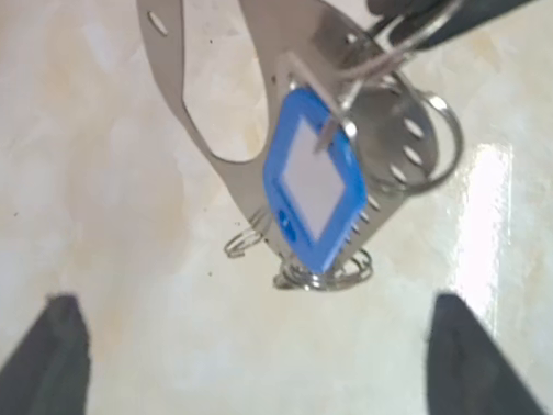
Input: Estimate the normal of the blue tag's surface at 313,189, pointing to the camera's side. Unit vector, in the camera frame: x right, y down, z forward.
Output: x=-0.77, y=0.27, z=-0.58
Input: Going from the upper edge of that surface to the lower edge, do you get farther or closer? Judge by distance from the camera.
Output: Farther
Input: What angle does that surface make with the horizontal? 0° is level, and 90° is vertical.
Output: 68°
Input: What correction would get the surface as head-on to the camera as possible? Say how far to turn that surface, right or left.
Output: Turn it right by 50°
